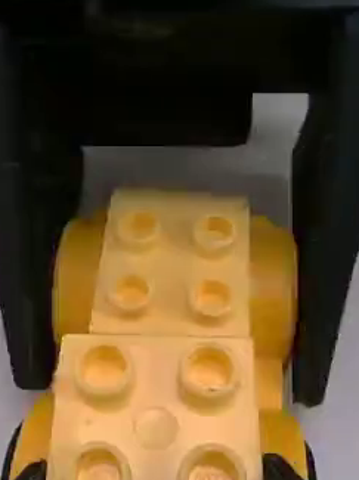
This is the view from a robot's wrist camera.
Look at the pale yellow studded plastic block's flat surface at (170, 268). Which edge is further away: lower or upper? Upper.
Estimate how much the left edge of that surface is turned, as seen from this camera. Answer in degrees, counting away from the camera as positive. -2
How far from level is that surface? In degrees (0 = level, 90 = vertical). 2°.
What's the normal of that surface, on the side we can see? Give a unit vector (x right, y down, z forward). (0.05, -0.55, -0.83)
